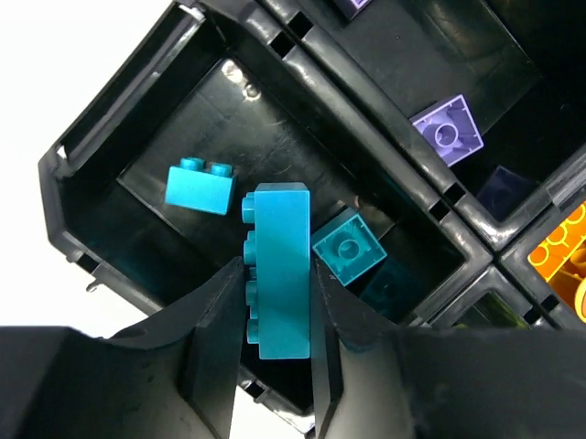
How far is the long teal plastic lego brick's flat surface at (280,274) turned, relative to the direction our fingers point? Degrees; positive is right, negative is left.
4
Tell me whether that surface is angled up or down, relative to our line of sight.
Down
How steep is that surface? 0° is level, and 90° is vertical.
2°
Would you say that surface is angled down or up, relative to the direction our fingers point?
Up
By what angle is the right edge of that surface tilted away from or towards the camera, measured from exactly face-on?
2° away from the camera
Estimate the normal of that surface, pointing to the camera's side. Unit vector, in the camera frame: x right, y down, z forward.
x=0.06, y=0.15, z=-0.99
